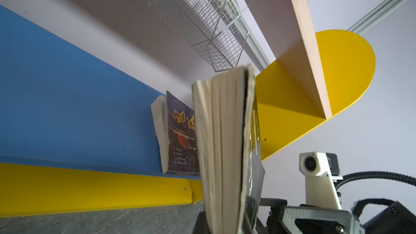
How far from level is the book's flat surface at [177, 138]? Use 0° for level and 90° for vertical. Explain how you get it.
Normal (right, down, forward): (0.77, -0.38, -0.51)
Up: (0.73, -0.57, -0.37)
Result: 14 deg

